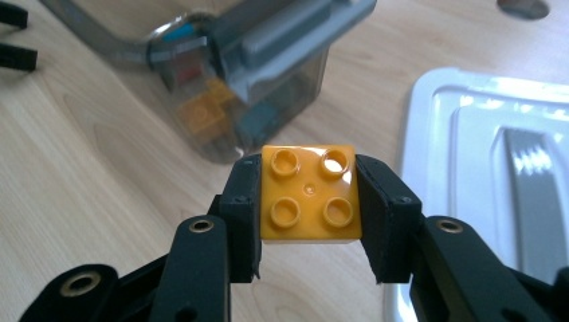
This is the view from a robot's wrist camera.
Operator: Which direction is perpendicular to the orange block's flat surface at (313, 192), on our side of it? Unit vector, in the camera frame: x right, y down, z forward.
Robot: [-0.01, -0.31, -0.95]
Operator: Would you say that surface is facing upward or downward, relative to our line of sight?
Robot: Up
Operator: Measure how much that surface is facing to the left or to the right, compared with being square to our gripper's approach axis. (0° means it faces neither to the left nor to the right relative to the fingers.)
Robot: Left by 1 deg
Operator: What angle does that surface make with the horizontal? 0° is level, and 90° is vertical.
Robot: 15 deg
